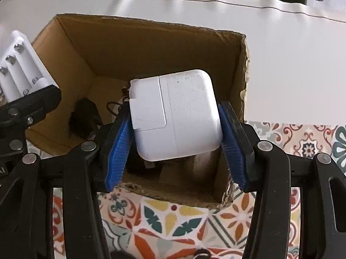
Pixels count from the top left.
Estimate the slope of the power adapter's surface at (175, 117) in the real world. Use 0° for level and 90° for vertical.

14 deg

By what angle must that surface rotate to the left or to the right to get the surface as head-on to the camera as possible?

Turn it 2 deg to the right

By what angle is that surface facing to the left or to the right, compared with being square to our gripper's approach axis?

2 deg to the left

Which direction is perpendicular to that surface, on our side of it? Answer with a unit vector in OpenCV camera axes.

[-0.04, -0.04, -1.00]

